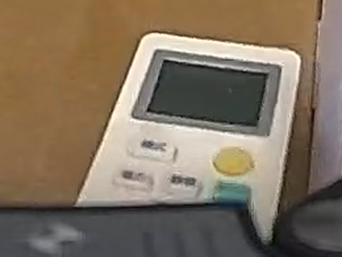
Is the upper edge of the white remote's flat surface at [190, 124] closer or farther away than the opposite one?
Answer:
farther away
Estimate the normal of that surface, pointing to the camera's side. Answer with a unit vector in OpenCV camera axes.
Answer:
(0.05, -0.73, -0.68)
